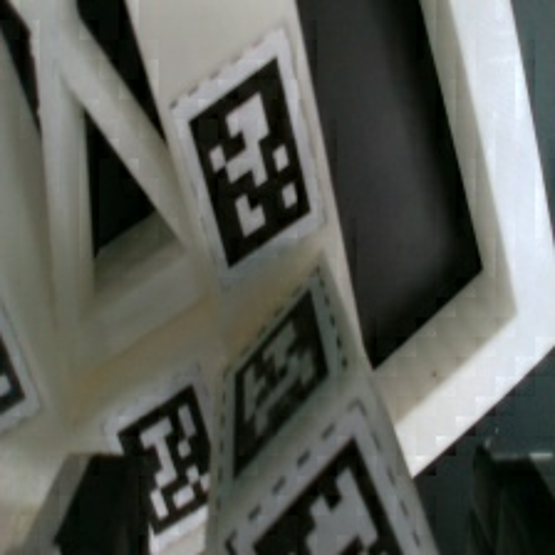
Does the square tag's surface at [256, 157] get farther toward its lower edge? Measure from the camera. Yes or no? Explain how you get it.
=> Normal (right, down, forward): x=0.07, y=0.39, z=-0.92
Result: yes
